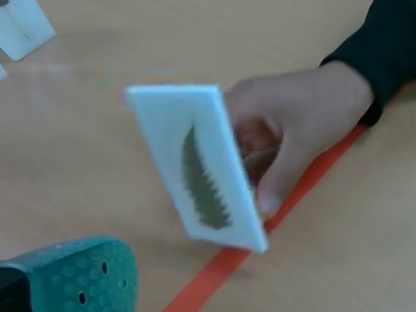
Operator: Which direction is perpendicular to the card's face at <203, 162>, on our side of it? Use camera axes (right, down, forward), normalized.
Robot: (-0.52, 0.48, -0.71)
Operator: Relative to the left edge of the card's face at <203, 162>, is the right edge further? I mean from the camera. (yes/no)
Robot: No
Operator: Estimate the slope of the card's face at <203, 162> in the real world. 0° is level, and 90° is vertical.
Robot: 72 degrees
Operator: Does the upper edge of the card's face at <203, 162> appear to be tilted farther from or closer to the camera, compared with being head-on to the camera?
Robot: Closer
